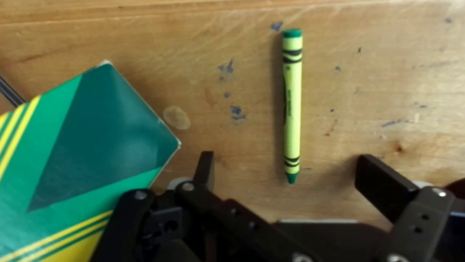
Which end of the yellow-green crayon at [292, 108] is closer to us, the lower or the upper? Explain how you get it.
Ends: upper [293, 28]; lower [291, 183]
Axis, lower to upper (right, down, forward): (-0.10, -0.86, -0.50)
Result: upper

